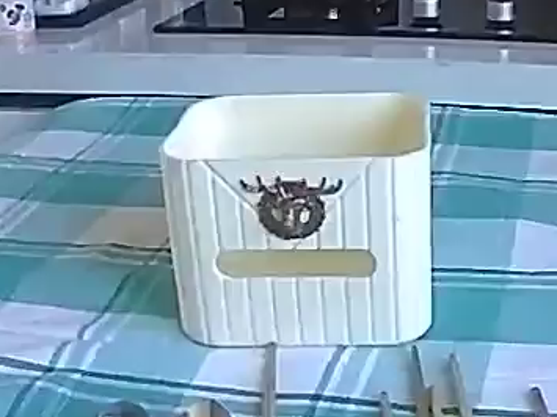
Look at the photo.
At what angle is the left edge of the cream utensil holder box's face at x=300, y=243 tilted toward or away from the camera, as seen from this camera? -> 7 degrees away
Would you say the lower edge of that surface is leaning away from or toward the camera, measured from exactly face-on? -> Away
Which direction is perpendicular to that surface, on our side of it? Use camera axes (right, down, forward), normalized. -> [-0.13, 0.41, -0.90]
